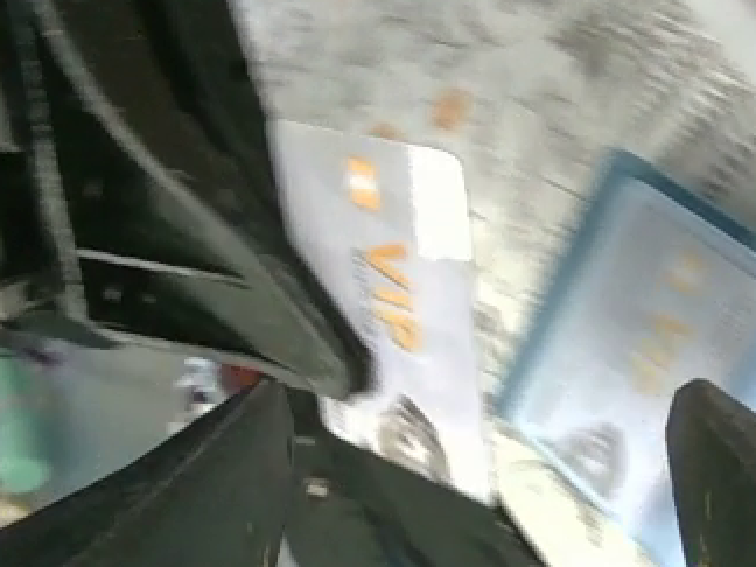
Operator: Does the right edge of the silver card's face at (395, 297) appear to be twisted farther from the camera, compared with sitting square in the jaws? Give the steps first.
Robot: Normal (right, down, forward): (-0.67, 0.39, -0.63)
Line between the fingertips: (0.99, -0.01, -0.11)
Result: No
